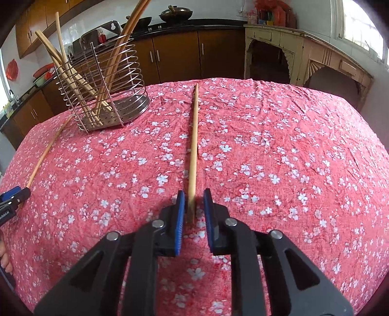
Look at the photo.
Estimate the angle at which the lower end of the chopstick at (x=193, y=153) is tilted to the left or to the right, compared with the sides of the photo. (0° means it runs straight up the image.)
3° left
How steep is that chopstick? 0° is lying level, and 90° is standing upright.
0°
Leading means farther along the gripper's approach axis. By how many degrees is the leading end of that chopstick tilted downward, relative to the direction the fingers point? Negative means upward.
-36
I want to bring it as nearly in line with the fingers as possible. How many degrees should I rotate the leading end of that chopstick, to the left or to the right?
turn it 2° left
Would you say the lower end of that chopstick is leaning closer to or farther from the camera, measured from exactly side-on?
closer
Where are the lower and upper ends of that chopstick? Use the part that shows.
(x=190, y=222) and (x=197, y=83)
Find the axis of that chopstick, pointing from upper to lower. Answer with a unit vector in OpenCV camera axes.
[-0.03, 0.77, -0.64]
